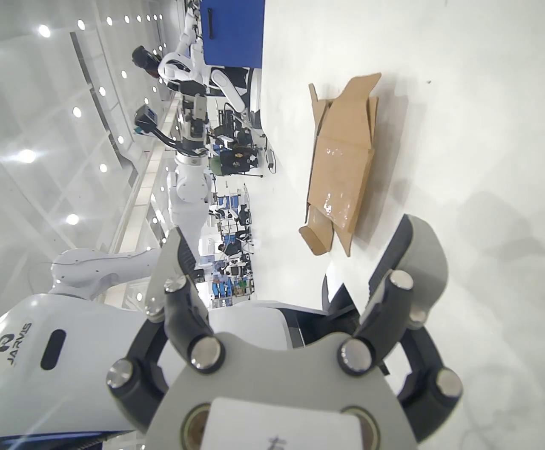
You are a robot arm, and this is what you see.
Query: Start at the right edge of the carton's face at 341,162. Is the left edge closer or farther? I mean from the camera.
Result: Farther
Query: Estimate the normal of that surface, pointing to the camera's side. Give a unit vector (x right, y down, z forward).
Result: x=-0.92, y=0.13, z=-0.38
